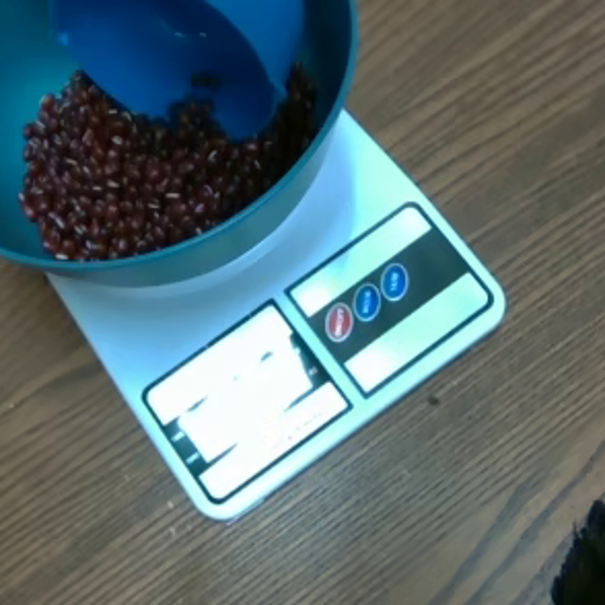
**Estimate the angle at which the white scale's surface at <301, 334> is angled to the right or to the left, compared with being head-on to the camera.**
left by 2 deg

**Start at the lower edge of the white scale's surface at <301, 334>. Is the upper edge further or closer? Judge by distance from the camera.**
further

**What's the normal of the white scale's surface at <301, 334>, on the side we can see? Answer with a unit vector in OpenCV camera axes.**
[-0.04, -0.28, -0.96]

